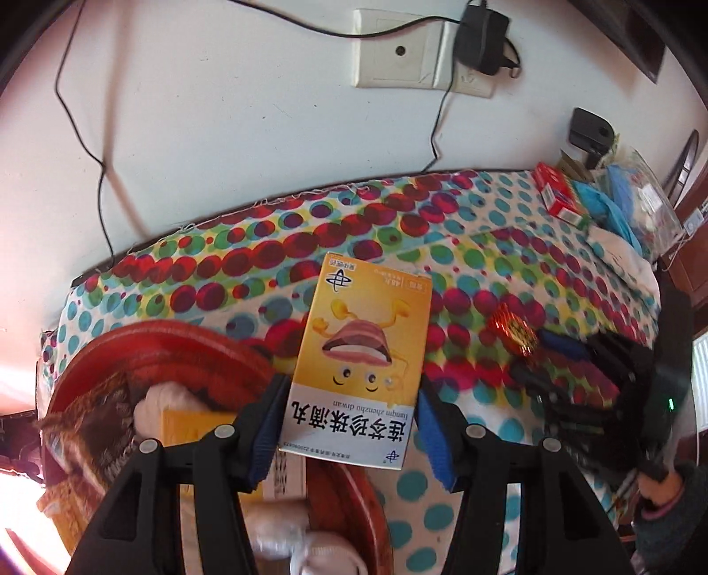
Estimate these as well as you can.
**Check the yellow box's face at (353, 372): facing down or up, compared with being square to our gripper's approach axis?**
Up.

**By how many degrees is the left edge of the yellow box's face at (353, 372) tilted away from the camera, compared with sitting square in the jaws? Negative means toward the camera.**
-4

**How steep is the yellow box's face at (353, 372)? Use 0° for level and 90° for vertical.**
7 deg.

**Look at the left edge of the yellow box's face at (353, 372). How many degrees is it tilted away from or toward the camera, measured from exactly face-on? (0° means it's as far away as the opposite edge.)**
6 deg toward the camera.

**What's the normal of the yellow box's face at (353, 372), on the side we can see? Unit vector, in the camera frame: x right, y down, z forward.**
[0.10, -0.40, -0.91]

